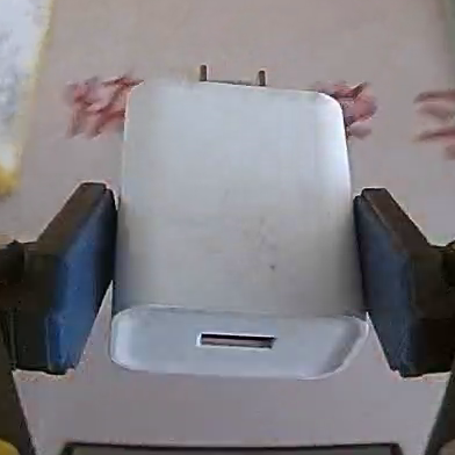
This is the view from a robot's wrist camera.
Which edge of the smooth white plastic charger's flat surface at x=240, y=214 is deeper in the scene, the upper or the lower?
upper
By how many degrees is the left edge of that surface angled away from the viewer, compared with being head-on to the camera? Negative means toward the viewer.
-6
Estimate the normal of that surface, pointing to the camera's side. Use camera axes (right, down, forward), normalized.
x=0.08, y=-0.49, z=-0.87
